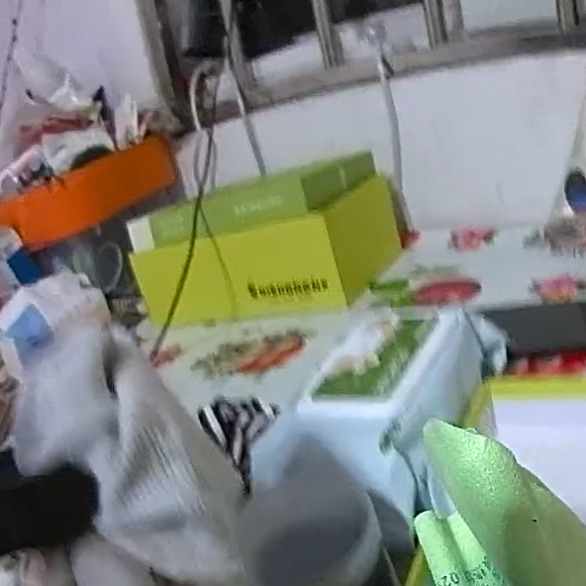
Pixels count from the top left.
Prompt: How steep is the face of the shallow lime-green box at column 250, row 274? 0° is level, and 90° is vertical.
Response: 89 degrees

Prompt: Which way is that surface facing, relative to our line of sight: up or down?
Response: down

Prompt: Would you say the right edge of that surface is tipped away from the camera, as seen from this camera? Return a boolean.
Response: false

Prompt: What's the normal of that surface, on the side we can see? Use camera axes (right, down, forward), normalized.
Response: (-0.47, 0.45, -0.76)

